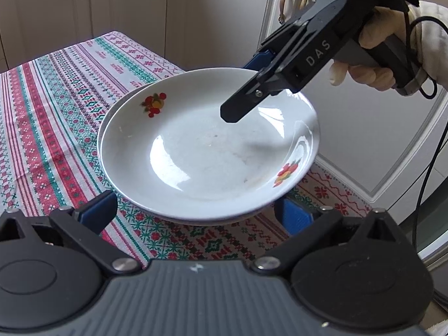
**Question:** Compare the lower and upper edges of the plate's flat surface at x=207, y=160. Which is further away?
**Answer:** Upper

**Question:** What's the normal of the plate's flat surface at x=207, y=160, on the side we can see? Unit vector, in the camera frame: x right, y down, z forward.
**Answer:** x=-0.05, y=-0.65, z=-0.75

